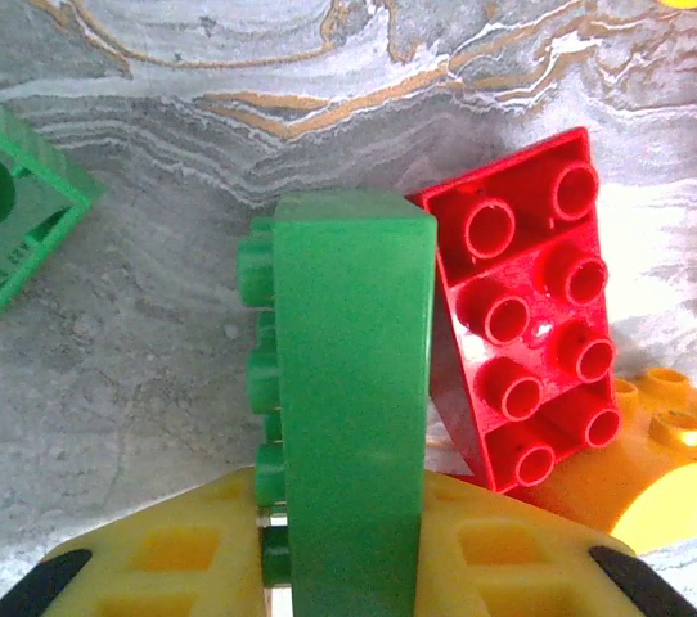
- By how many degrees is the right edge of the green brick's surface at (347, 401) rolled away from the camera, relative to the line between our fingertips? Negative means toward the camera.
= 4
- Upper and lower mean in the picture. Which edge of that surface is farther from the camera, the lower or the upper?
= lower
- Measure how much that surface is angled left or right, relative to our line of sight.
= right by 6 degrees
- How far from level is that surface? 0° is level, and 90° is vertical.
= 15 degrees
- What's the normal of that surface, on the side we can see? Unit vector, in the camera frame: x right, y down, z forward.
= x=0.09, y=0.32, z=-0.94
